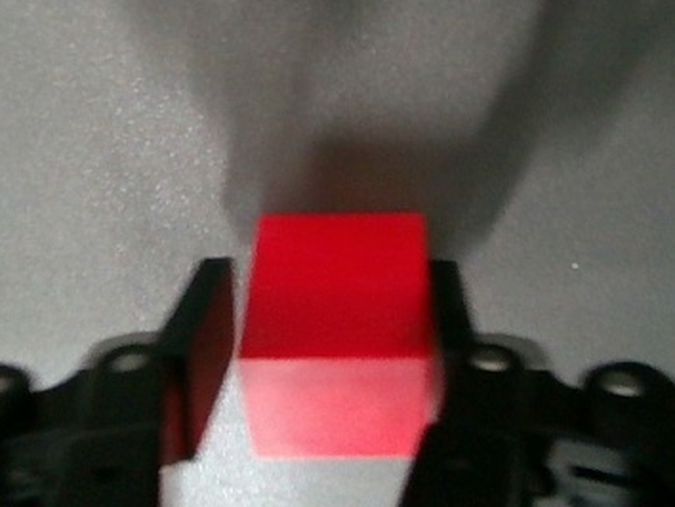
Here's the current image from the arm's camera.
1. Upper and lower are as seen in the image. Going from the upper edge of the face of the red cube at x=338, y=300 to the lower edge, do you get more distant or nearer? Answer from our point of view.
Nearer
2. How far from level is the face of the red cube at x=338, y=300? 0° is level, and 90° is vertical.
87 degrees
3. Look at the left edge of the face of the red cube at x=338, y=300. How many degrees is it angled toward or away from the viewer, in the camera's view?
Away by 3 degrees
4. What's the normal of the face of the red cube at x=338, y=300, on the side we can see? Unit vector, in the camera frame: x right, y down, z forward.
[-0.05, -0.62, -0.78]
